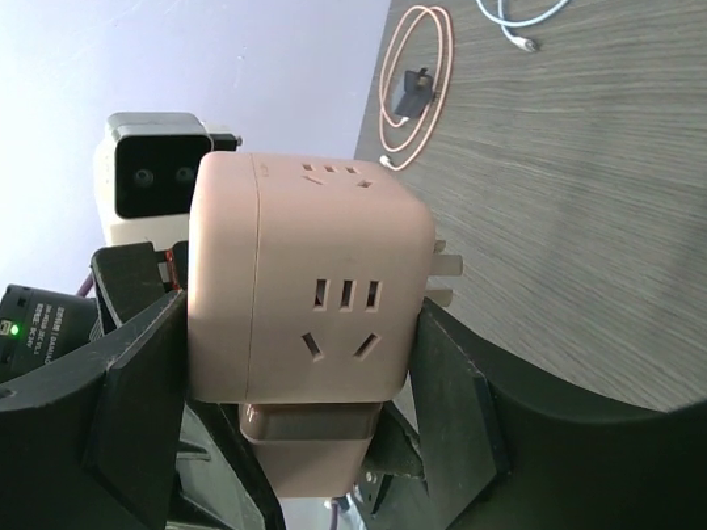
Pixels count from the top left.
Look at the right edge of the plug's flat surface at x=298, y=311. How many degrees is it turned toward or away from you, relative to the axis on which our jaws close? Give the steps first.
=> Normal (right, down, forward): [0.20, 0.39, -0.90]
Line between the fingertips: [1.00, 0.01, 0.08]
Result: 8 degrees away from me
